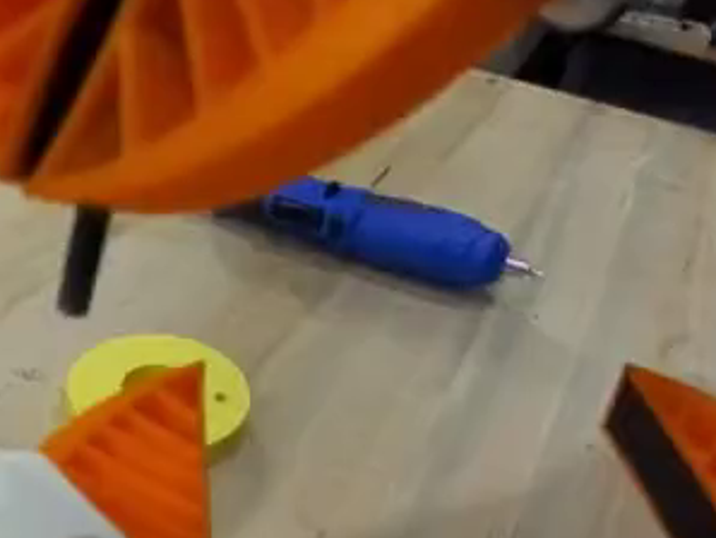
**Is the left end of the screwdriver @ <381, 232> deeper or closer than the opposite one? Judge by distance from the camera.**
Deeper.

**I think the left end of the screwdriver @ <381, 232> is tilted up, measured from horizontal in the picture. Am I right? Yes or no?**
Yes.

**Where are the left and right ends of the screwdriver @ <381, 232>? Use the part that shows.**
<229, 193> and <542, 273>

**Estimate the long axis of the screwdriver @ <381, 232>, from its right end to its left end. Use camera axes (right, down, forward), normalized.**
(-0.95, -0.27, 0.15)

